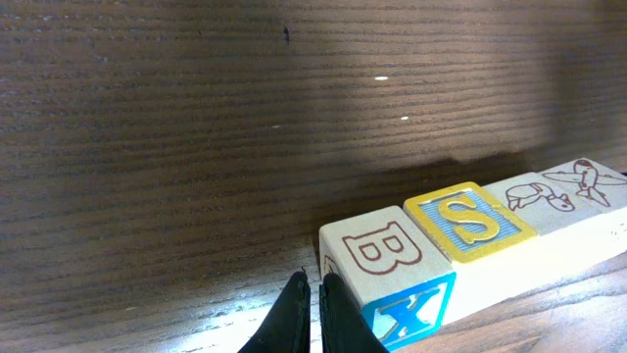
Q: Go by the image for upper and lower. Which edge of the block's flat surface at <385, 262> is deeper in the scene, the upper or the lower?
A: Upper
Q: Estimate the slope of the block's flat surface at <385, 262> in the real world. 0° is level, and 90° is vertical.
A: 58°
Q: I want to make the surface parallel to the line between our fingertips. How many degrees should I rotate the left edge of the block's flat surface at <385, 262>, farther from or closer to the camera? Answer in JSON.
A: {"turn": "closer", "degrees": 1}
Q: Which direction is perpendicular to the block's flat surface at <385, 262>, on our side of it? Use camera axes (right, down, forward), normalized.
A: x=-0.01, y=-0.79, z=-0.61
